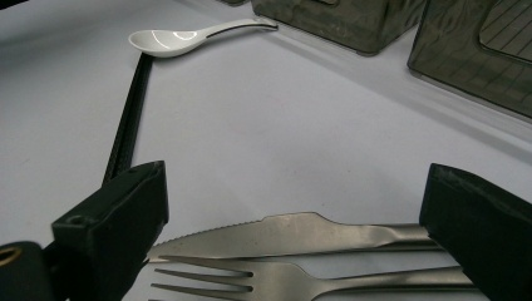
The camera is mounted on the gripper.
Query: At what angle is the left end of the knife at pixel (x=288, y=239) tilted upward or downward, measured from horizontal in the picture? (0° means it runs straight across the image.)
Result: down by 2°
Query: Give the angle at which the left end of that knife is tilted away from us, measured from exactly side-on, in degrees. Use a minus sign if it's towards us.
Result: 4
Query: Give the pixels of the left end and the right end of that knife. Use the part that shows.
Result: (x=149, y=243) and (x=437, y=232)
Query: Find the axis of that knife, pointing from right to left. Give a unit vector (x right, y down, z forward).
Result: (-0.99, 0.08, 0.12)
